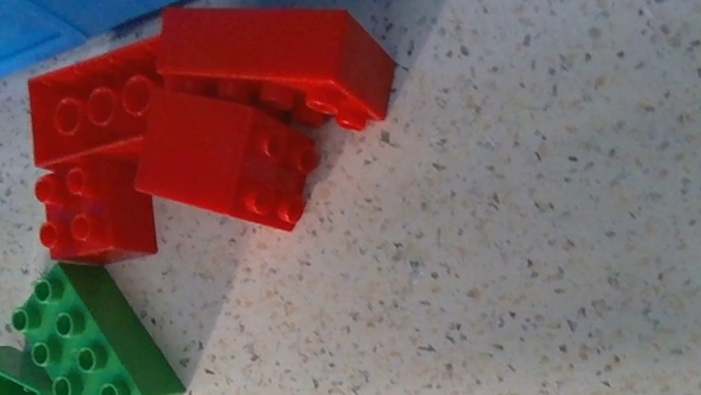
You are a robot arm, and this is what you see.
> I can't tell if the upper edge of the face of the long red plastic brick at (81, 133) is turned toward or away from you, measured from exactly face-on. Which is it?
away
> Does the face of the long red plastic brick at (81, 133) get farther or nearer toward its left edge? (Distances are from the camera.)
farther
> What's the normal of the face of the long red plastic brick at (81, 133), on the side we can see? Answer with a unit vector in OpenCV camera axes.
x=-0.46, y=-0.24, z=-0.86
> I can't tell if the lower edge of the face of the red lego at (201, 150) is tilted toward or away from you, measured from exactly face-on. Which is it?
toward
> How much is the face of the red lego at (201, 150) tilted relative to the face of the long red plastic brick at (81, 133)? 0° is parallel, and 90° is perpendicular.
2 degrees
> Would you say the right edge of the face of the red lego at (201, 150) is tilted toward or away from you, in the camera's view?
toward
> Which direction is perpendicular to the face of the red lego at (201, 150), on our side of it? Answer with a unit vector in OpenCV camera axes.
x=-0.46, y=-0.20, z=-0.86
